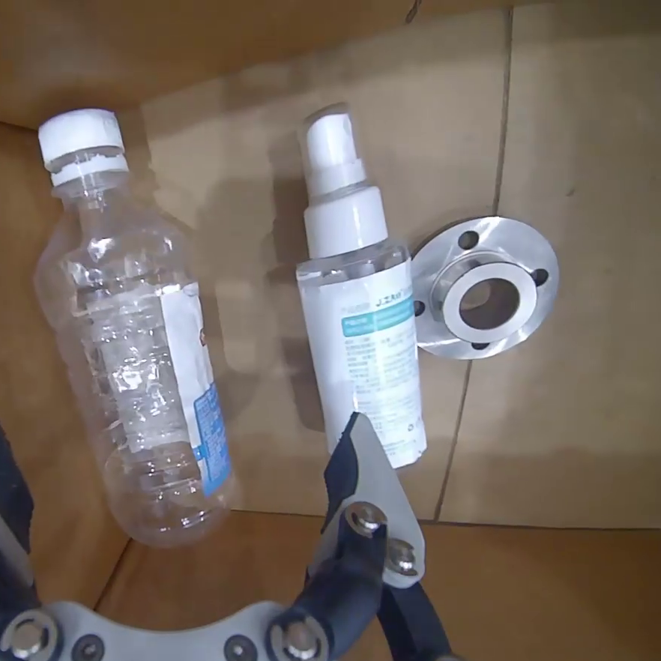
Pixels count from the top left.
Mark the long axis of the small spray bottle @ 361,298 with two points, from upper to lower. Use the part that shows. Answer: 312,115 and 399,467
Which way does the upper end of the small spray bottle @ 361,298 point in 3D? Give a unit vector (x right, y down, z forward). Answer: x=-0.26, y=-0.94, z=-0.20
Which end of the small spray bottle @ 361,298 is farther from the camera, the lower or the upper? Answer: the lower end
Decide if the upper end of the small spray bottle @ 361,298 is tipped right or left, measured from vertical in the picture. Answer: left
